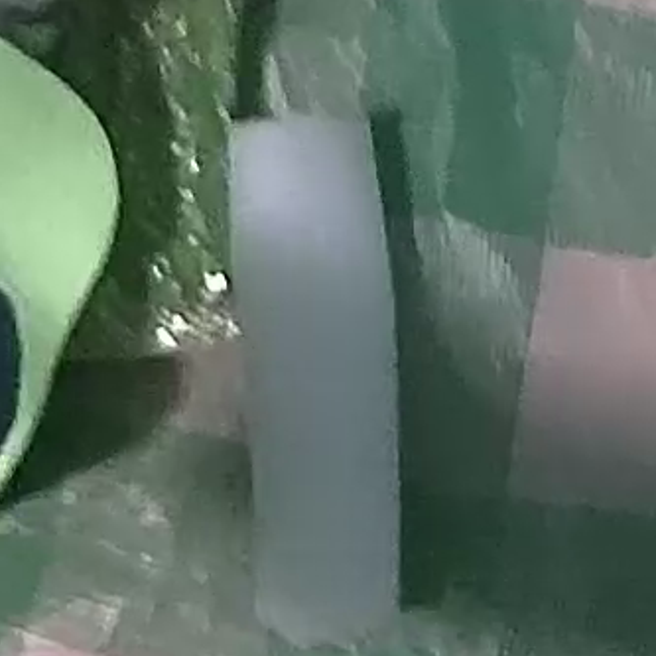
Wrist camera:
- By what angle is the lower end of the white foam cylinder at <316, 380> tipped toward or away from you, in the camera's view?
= 0 degrees.
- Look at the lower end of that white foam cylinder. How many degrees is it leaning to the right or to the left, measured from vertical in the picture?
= 4 degrees right.
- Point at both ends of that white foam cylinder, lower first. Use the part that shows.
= <335, 643> and <301, 116>
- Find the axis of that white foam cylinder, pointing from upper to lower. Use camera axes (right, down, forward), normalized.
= [0.06, 1.00, -0.04]
